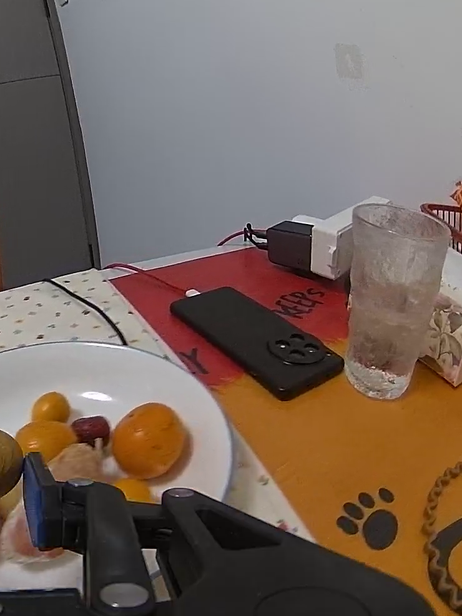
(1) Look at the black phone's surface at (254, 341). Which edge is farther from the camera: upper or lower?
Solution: upper
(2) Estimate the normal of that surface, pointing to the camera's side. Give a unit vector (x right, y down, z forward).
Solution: (0.02, -0.89, -0.46)
